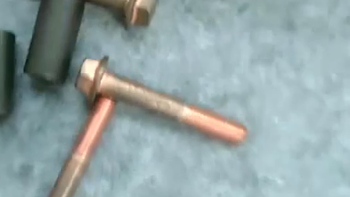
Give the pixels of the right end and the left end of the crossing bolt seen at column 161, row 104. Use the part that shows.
column 245, row 136 and column 79, row 72
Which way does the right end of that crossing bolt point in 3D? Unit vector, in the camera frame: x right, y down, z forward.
x=0.92, y=0.37, z=0.11
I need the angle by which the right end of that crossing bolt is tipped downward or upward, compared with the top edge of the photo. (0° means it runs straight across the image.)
21° downward.
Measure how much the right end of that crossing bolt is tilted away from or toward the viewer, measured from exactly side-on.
5° away from the viewer.
